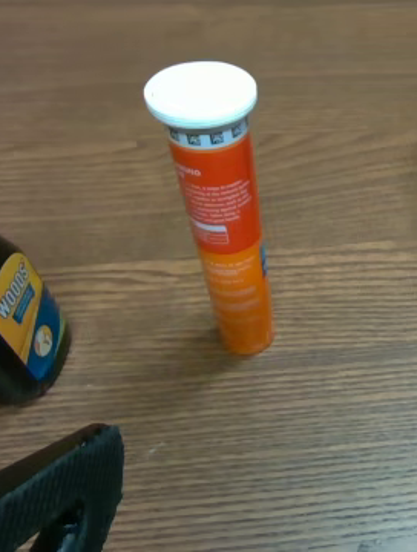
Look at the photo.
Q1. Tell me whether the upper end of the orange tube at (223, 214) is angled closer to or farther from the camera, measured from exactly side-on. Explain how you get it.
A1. Ends: upper (194, 62); lower (249, 354)
Axis, lower to upper (right, down, forward): (-0.16, -0.65, -0.74)
Result: closer

